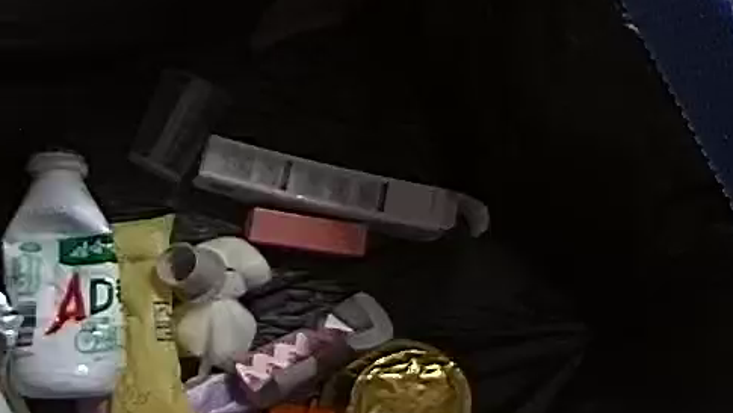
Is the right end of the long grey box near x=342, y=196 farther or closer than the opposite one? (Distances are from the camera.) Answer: Farther.
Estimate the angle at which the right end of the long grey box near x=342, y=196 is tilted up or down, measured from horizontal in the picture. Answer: Down by 13 deg.
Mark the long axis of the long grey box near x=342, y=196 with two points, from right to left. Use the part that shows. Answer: x=488, y=224 and x=198, y=159
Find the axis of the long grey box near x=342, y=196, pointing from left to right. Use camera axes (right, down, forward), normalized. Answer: x=0.91, y=0.23, z=0.34
